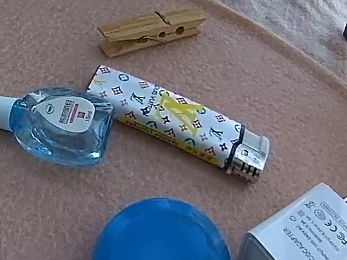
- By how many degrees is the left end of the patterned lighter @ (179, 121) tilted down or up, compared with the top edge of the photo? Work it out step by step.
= Ends: left (90, 82); right (264, 166)
Result: 26° up
